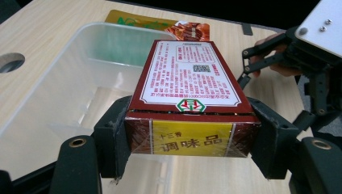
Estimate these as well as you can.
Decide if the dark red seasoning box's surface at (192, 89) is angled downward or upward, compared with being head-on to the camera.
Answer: Upward
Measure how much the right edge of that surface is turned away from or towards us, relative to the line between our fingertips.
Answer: Away from us by 1 degree
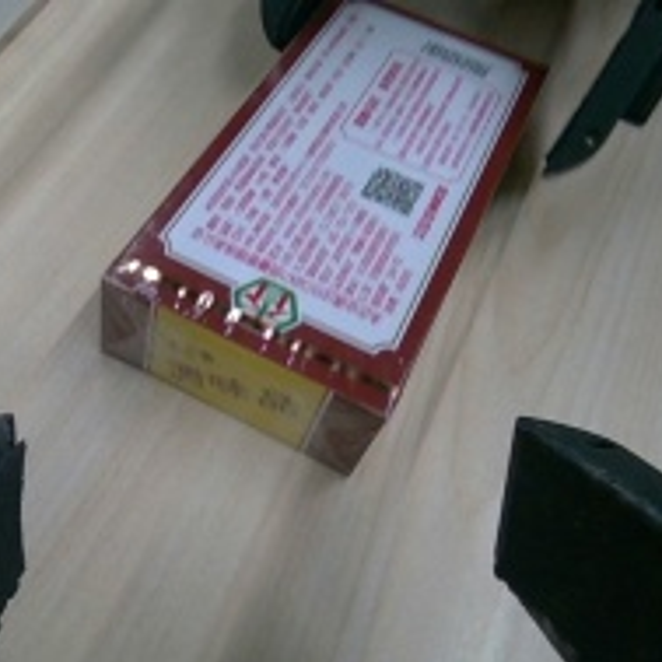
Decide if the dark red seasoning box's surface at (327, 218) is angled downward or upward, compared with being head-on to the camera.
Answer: Upward
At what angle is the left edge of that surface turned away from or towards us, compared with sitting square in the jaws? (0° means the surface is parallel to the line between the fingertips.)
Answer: Towards us by 7 degrees
